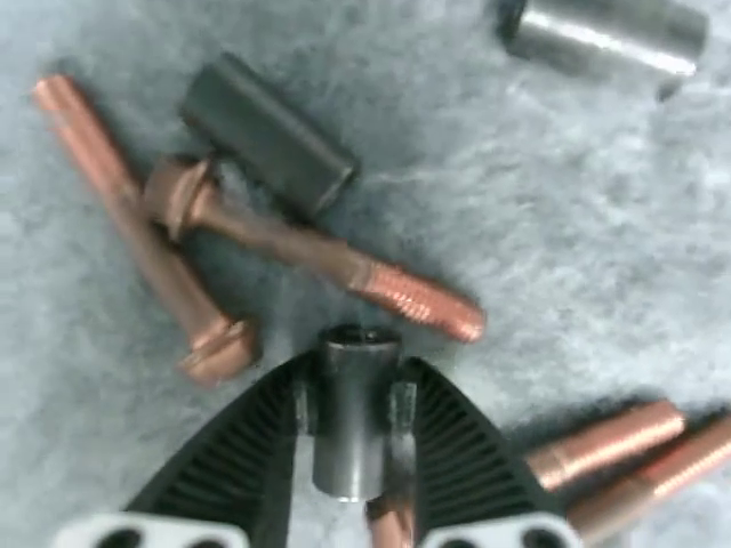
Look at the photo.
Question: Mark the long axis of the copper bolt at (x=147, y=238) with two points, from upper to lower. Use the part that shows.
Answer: (x=45, y=78) and (x=234, y=374)

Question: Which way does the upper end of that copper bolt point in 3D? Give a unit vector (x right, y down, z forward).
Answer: [-0.51, -0.85, -0.07]

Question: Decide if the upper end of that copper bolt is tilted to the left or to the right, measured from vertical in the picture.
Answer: To the left.

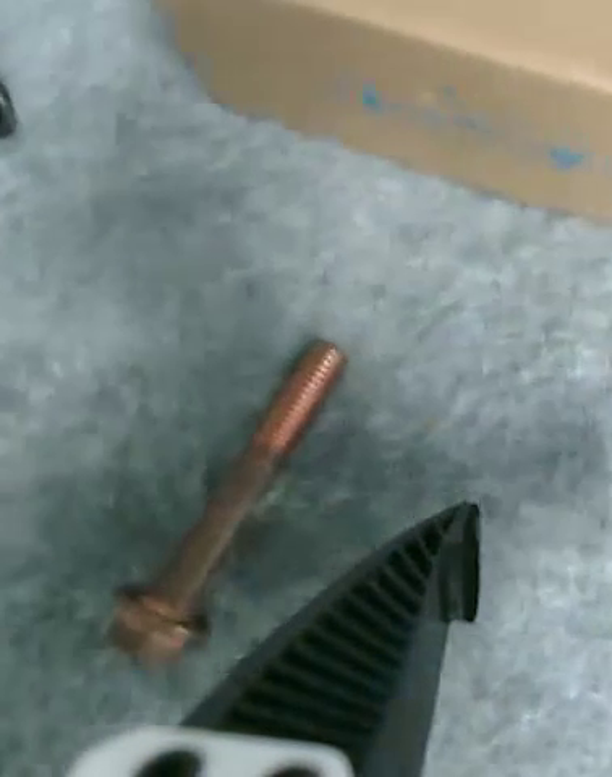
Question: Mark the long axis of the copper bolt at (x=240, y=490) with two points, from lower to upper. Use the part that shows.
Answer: (x=136, y=657) and (x=331, y=344)

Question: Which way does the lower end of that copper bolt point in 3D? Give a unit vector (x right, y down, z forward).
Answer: [-0.50, 0.86, -0.12]

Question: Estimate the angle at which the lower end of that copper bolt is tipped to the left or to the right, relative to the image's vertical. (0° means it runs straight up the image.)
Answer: To the left by 32 degrees.

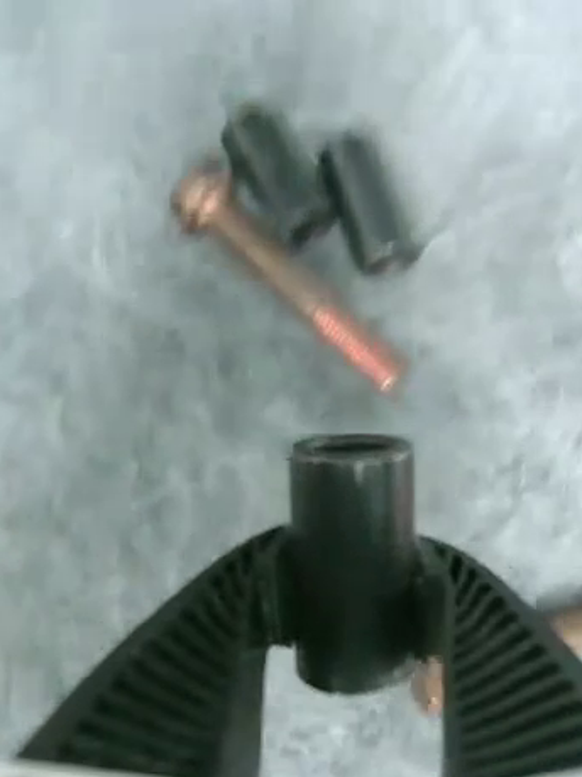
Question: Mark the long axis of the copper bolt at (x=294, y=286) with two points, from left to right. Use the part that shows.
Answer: (x=181, y=181) and (x=397, y=382)

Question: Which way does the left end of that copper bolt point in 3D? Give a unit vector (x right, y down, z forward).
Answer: [-0.72, -0.68, 0.16]

